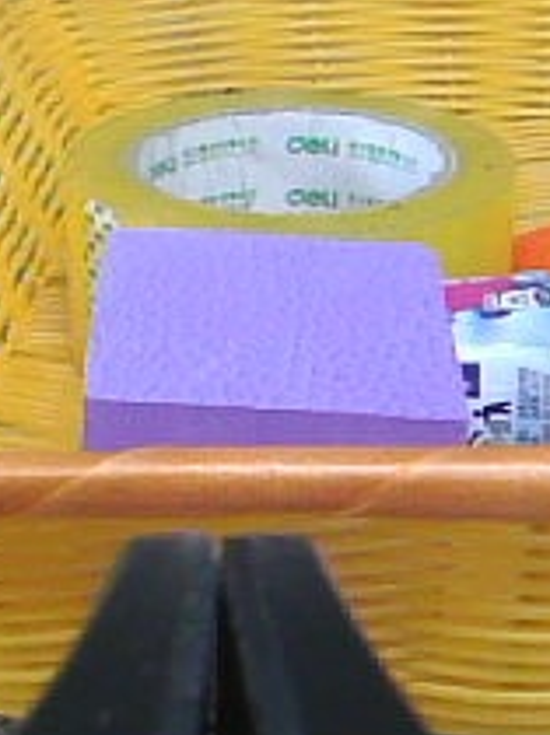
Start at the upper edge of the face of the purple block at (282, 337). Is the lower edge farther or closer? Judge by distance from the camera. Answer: Closer.
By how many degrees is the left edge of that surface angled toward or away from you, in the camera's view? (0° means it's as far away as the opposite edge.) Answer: Toward me by 2°.
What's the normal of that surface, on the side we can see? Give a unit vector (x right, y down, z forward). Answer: [0.02, -0.87, -0.49]
